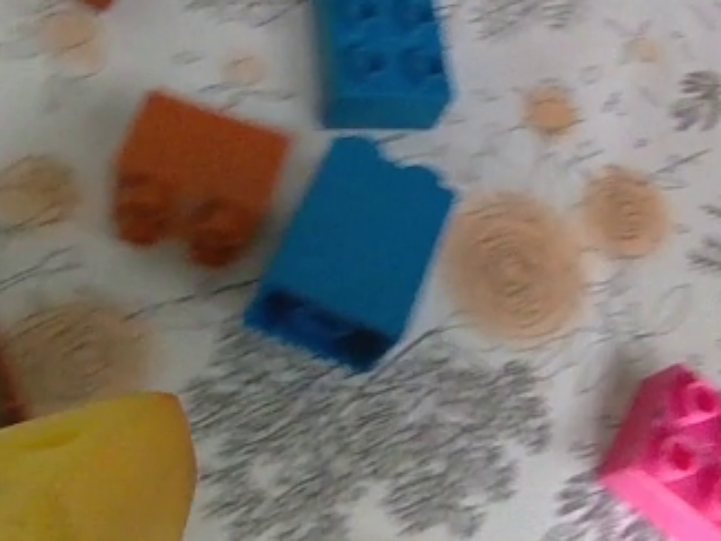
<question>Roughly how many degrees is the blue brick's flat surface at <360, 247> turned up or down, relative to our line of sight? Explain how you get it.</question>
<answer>Normal (right, down, forward): x=0.22, y=-0.32, z=-0.92
Result: Up by 21 degrees.</answer>
